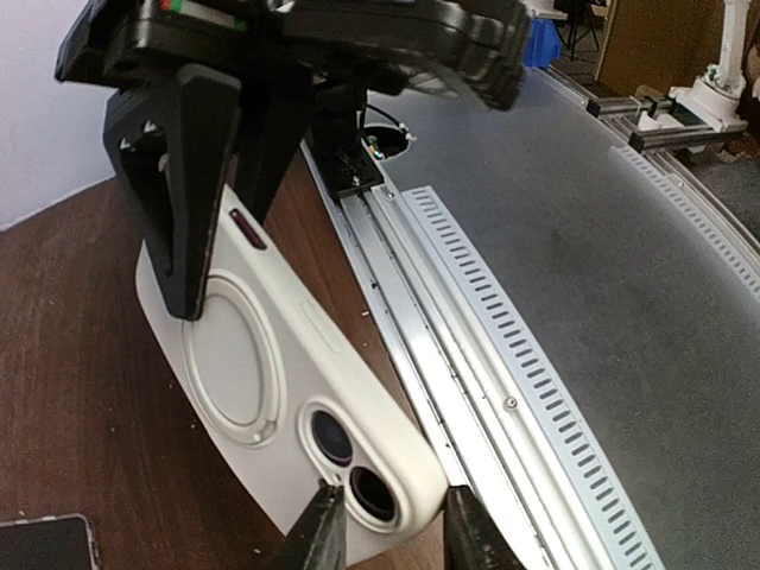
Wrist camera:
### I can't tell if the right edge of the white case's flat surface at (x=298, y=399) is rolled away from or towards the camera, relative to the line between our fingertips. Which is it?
Towards.

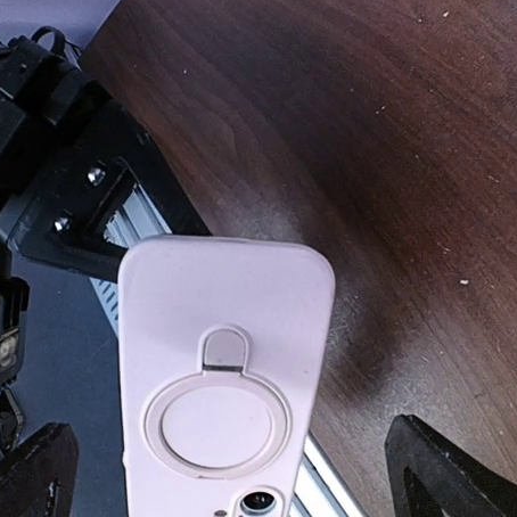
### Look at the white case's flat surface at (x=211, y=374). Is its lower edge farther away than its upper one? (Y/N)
Y

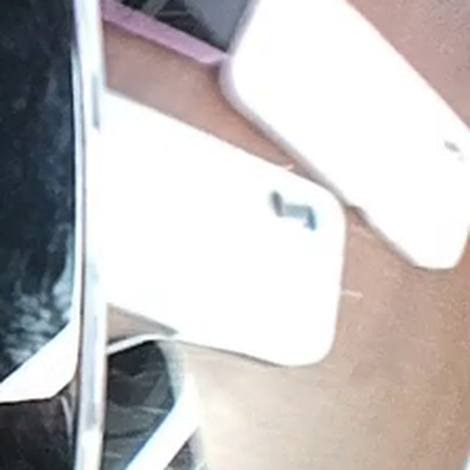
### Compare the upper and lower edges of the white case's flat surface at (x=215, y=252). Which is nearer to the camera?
Lower.

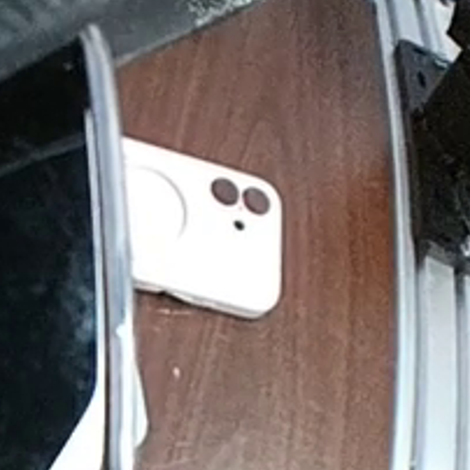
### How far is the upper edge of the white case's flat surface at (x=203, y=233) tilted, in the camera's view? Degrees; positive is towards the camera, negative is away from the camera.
-28

